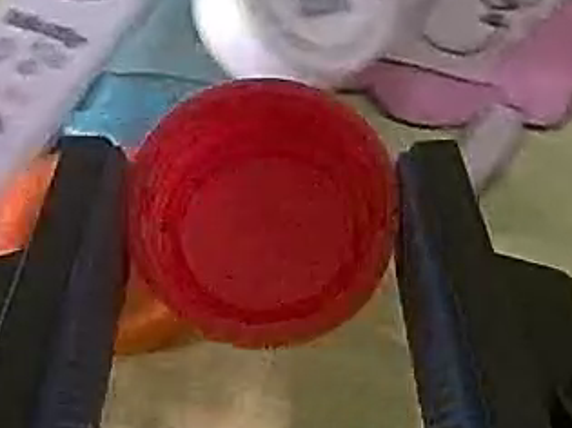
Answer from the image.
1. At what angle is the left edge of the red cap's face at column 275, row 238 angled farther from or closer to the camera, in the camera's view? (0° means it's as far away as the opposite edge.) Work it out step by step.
Normal (right, down, forward): (-0.17, -0.12, -0.98)
Result: Farther by 10 deg.
